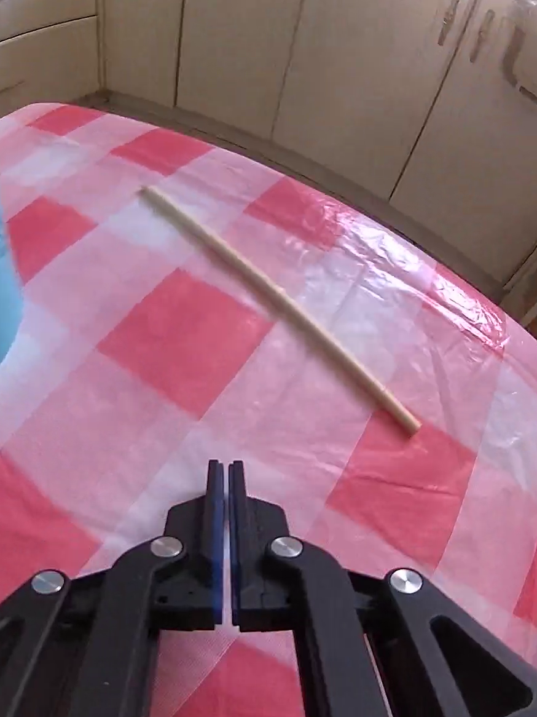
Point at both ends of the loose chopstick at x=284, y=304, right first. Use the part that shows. x=416, y=431 and x=142, y=188
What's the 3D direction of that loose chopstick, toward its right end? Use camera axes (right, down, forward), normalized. [0.70, 0.68, -0.24]
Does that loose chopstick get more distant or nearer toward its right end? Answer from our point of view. Nearer
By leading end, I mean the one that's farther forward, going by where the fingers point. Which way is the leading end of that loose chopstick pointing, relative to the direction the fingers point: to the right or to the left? Left
